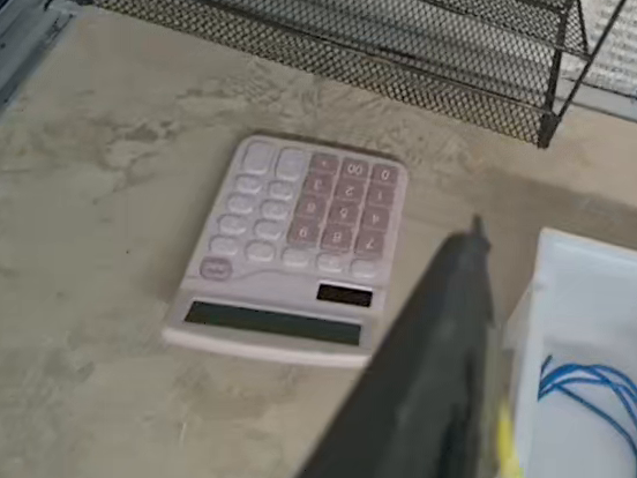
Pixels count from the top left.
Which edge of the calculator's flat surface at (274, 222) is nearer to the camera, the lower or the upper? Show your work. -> Normal (right, down, forward): x=0.12, y=-0.56, z=-0.82
Result: the lower edge
